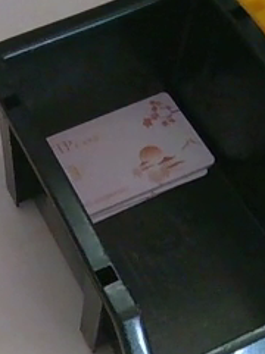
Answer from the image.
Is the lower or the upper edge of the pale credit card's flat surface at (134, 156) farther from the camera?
upper
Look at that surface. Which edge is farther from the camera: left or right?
right
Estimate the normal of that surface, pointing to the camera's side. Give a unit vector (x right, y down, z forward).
x=0.13, y=-0.50, z=-0.86
